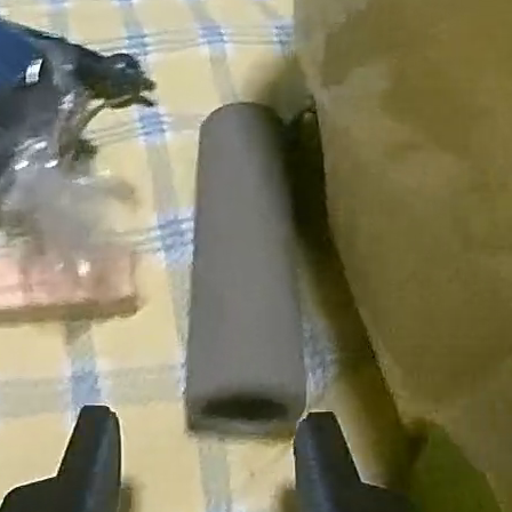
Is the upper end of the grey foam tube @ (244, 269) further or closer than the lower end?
Further.

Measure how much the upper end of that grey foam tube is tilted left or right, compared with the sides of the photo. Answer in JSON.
{"direction": "left", "degrees": 1}

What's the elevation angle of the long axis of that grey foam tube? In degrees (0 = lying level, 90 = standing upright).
2 degrees.

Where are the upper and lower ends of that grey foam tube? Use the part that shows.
(240, 103) and (246, 435)

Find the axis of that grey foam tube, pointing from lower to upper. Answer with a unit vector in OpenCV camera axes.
(-0.03, -0.81, 0.59)

